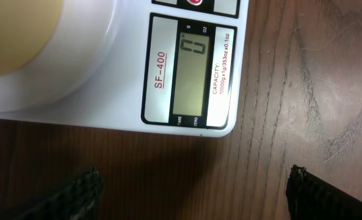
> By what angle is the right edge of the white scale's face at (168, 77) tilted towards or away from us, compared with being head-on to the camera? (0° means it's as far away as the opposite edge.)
away by 1°
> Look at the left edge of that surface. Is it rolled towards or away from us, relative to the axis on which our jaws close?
towards
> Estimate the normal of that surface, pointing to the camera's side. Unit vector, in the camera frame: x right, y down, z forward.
x=0.08, y=0.06, z=-1.00
